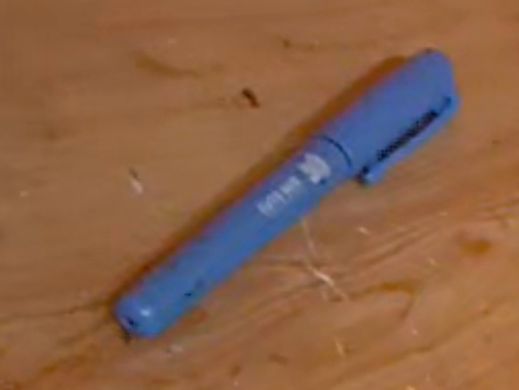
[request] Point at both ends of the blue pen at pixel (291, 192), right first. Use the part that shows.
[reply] (455, 66) and (117, 326)
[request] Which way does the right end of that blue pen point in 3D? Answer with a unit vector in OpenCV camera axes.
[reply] (0.58, -0.48, 0.66)
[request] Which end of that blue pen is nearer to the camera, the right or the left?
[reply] the left end
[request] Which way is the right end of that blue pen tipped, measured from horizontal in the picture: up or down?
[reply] up
